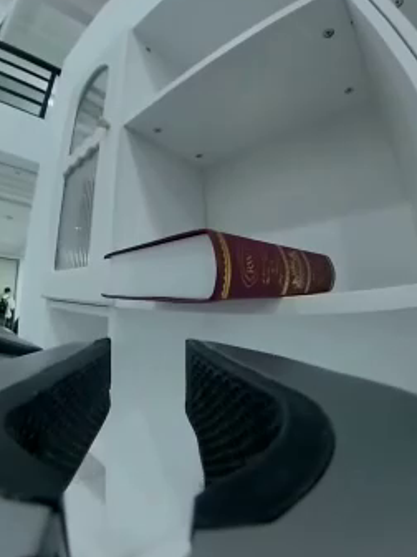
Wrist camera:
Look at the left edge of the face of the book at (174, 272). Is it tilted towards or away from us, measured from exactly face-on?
Away from us.
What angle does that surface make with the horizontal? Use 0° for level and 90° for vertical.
86 degrees.
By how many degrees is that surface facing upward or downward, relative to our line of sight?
Upward by 4 degrees.
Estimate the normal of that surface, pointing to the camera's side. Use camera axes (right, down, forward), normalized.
[-0.67, -0.02, -0.74]
